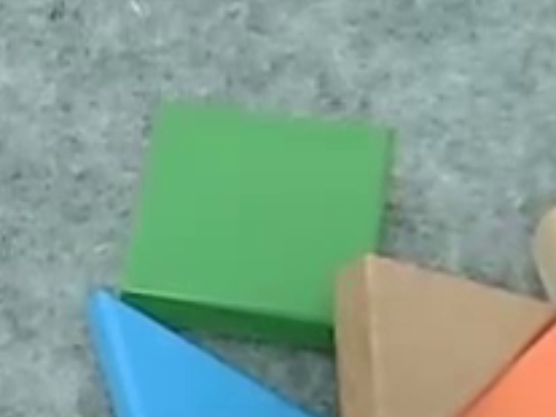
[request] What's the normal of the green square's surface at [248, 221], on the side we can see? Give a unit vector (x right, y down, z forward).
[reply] [0.21, -0.52, -0.83]
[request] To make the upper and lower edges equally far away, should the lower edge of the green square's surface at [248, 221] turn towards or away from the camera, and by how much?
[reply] turn it 31° away from the camera
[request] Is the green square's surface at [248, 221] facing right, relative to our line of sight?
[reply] yes
